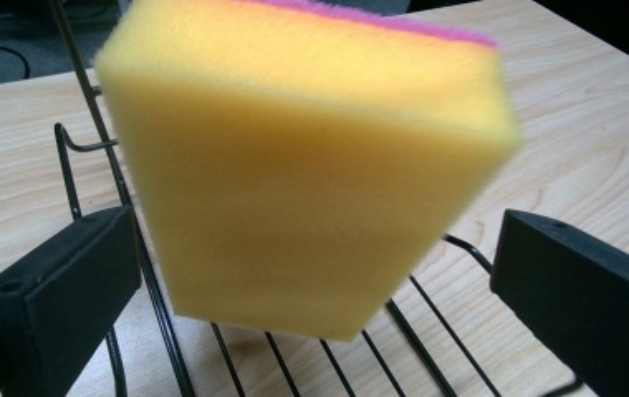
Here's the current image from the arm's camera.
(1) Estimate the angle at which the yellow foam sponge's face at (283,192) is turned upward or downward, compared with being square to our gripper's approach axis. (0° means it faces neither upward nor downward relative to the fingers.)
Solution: 32 deg down
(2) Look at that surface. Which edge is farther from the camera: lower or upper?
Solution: lower
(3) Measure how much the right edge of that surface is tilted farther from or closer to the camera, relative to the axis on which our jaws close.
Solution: 5 deg closer
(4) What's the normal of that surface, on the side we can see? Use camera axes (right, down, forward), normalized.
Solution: [-0.03, 0.76, -0.64]
